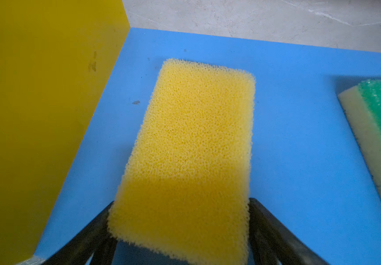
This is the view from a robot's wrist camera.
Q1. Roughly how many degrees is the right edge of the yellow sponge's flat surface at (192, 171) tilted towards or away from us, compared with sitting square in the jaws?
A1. 0 deg

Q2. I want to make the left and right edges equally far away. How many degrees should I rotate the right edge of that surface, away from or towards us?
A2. turn it towards us by 4 deg

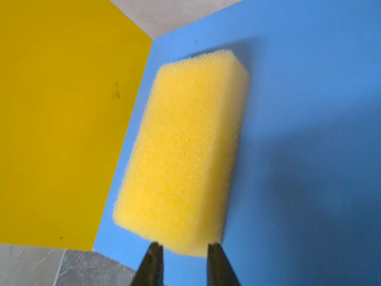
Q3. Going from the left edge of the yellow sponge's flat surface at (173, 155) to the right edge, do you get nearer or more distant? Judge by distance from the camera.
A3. nearer

